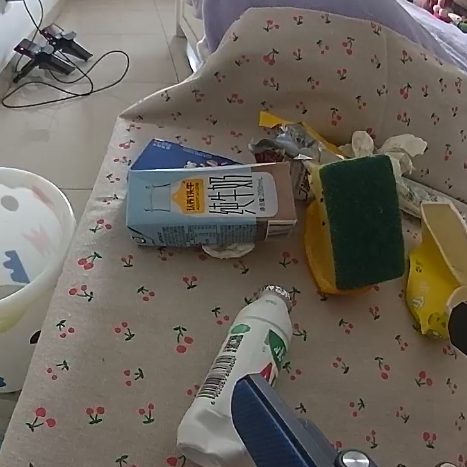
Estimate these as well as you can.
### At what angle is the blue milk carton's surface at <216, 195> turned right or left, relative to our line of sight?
0 deg

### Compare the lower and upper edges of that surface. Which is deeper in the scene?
the upper edge

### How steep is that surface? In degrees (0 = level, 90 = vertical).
27 deg

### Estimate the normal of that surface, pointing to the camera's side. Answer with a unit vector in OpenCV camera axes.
x=0.04, y=-0.35, z=-0.93

